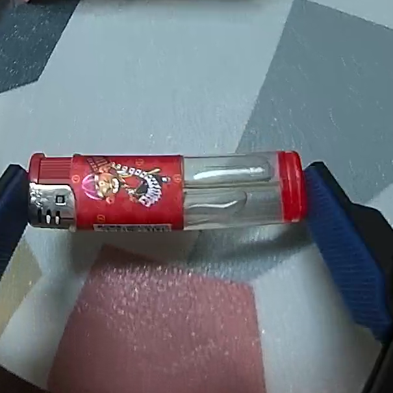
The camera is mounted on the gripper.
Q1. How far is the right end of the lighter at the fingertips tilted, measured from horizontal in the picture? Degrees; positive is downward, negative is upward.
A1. -1

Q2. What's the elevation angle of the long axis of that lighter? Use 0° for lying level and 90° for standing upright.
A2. 7°

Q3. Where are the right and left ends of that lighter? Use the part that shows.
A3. (305, 186) and (27, 191)

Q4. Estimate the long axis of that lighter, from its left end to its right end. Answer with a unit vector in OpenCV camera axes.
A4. (1.00, -0.03, 0.04)

